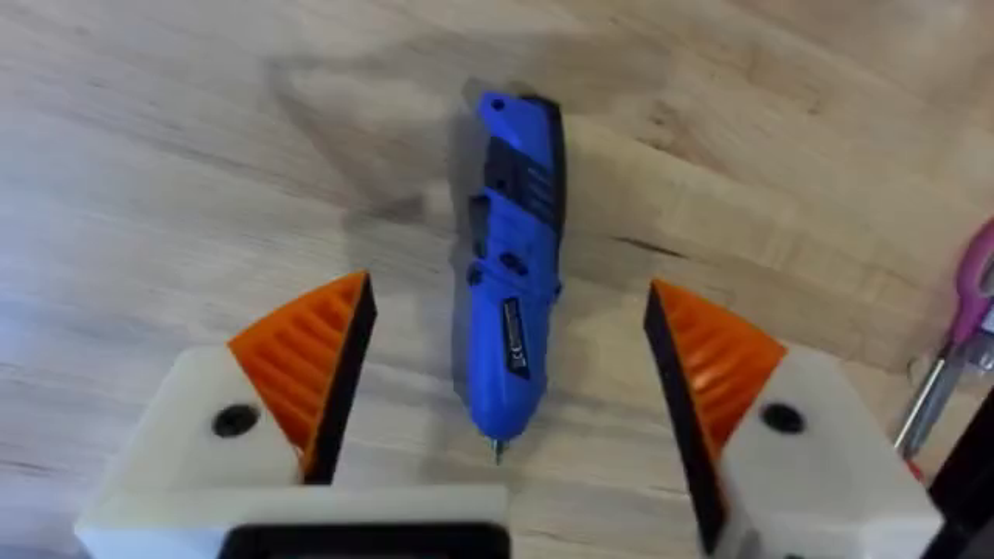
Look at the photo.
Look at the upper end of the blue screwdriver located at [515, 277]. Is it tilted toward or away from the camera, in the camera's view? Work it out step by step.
Ends: upper [533, 95]; lower [497, 462]
Axis, lower to upper (right, down, forward): (0.09, -0.97, -0.22)
Result: Toward
